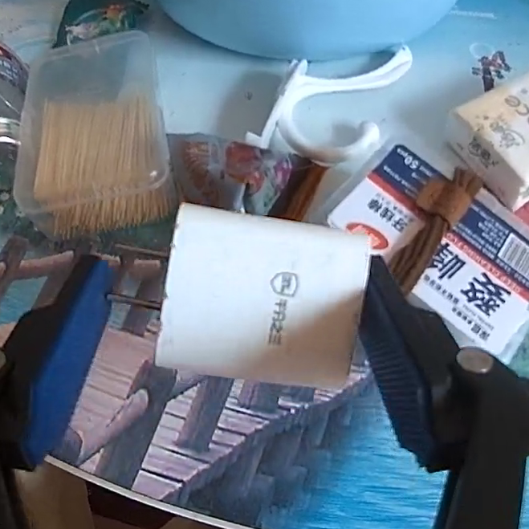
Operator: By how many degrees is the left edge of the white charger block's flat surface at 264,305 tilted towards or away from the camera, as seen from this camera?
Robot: 2° towards
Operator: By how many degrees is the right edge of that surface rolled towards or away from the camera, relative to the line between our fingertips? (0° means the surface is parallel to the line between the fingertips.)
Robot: 2° towards
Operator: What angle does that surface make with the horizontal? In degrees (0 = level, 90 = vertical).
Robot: 33°
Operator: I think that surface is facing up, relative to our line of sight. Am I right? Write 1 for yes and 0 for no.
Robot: 0
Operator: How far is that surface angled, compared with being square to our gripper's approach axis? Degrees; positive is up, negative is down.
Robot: 24
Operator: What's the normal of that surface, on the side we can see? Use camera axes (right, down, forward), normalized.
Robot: (0.04, 0.10, -0.99)
